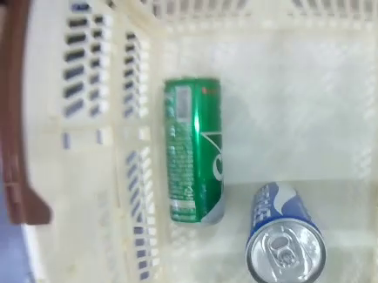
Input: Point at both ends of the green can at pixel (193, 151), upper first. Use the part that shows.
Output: (193, 77) and (197, 224)
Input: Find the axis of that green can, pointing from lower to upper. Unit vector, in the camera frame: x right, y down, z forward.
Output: x=-0.03, y=-1.00, z=-0.05
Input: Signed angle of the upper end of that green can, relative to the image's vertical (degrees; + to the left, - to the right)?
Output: 1
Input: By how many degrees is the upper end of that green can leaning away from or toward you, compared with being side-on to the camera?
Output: Toward by 5°.
